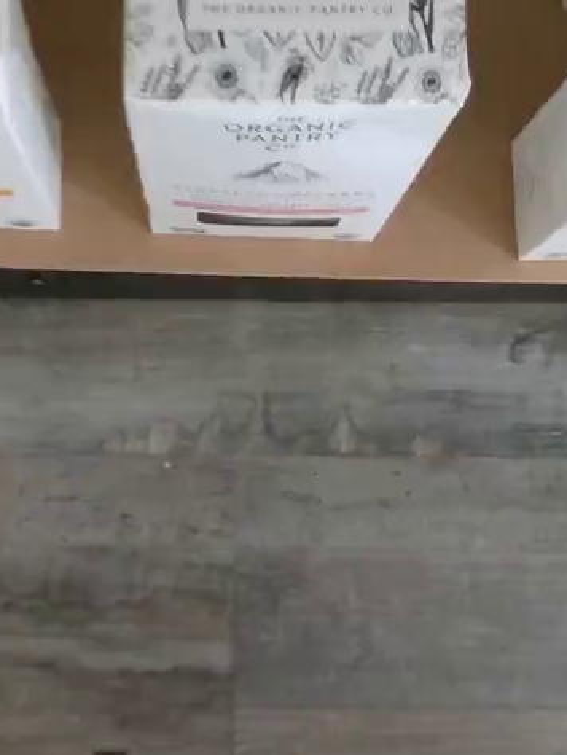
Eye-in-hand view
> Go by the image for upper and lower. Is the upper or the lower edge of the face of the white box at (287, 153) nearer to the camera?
Upper
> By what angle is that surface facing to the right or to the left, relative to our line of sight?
Right by 1°
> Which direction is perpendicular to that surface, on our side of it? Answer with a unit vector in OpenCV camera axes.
(0.00, 0.99, -0.12)
